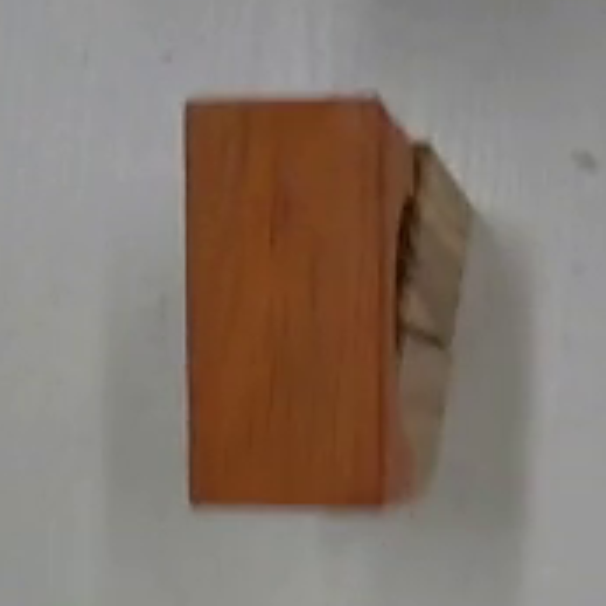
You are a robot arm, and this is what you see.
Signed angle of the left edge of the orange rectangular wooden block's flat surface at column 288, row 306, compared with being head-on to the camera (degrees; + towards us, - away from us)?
-16
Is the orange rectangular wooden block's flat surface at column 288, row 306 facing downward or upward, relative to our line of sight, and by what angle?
6° up.
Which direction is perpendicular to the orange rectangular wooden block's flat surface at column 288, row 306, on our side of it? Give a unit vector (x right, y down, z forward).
x=-0.26, y=-0.10, z=-0.96
